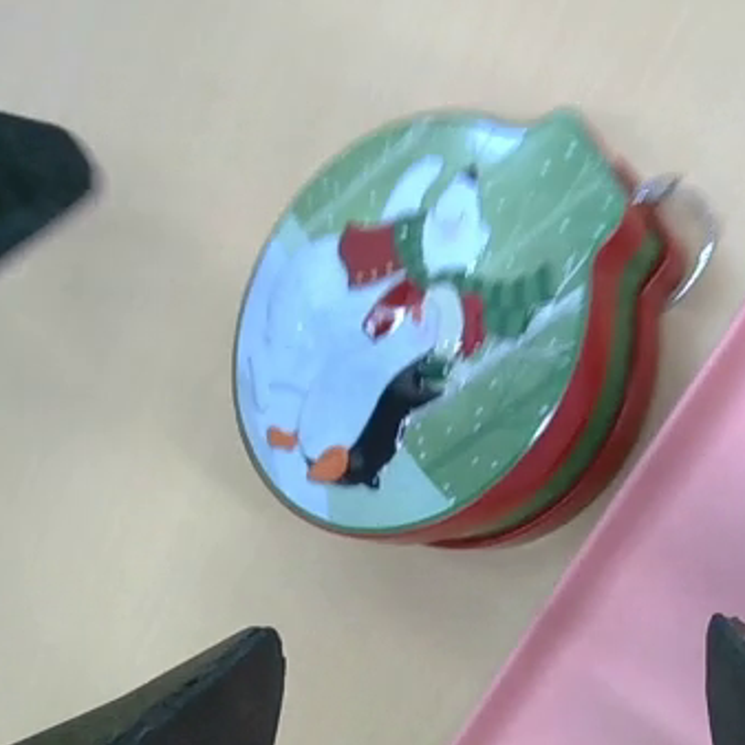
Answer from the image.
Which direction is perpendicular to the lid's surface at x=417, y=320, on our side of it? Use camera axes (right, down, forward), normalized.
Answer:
(-0.56, -0.29, -0.78)
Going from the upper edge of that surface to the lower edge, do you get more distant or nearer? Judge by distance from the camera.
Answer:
Nearer
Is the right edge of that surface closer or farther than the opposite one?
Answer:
Closer
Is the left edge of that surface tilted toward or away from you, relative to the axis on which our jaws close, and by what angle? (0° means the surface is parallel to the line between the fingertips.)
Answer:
24 deg away
